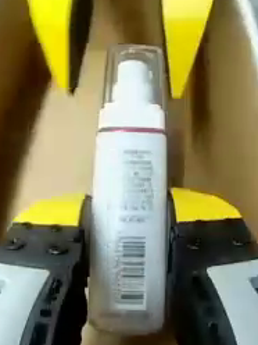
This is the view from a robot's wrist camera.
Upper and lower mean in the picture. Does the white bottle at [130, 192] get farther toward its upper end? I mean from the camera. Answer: yes
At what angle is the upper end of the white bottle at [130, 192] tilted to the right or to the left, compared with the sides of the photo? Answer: to the right by 2°
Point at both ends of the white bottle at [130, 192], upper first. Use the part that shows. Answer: [135, 47] and [124, 333]
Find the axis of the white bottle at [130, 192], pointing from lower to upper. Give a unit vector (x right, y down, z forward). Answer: (0.04, -0.97, 0.25)
